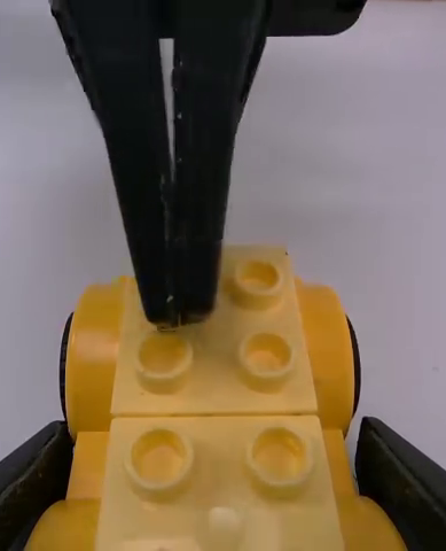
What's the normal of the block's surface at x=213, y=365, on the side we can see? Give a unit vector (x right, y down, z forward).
[0.03, -0.64, -0.76]
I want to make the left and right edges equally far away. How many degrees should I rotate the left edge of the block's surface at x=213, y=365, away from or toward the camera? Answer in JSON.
{"turn": "away", "degrees": 1}
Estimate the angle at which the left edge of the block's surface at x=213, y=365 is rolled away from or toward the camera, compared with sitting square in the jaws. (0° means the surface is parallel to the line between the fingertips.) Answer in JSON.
{"direction": "toward", "degrees": 2}
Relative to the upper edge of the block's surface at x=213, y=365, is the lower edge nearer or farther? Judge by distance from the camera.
nearer
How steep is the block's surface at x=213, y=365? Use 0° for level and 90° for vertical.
3 degrees
